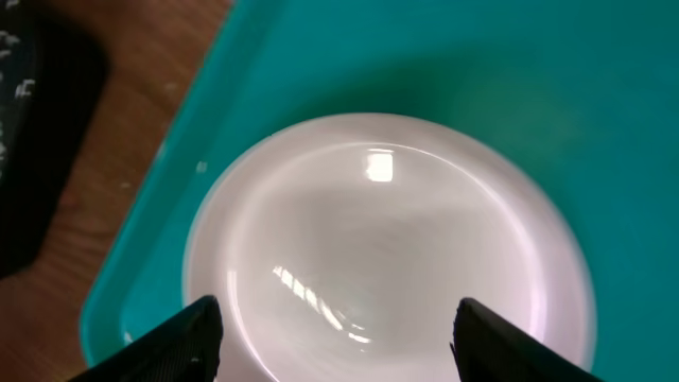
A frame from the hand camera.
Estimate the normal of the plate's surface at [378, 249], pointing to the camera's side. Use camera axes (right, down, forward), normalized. [-0.18, 0.18, -0.97]
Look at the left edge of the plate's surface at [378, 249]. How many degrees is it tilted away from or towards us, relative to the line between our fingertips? 10° away.
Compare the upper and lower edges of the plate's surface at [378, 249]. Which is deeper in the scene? Lower.
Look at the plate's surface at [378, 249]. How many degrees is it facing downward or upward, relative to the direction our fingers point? 14° up.
